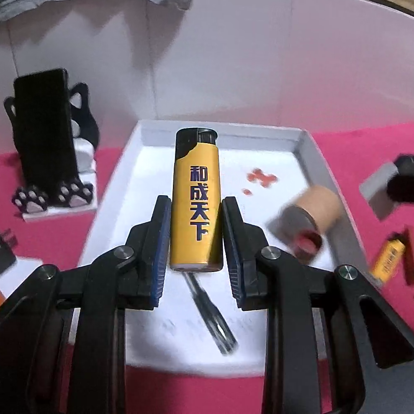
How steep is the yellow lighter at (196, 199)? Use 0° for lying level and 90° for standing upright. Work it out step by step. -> Ends: upper (199, 127); lower (193, 271)
Axis, lower to upper (right, down, forward): [0.02, -0.91, 0.41]
Up: [0.05, -0.65, -0.76]
Result: 16 degrees
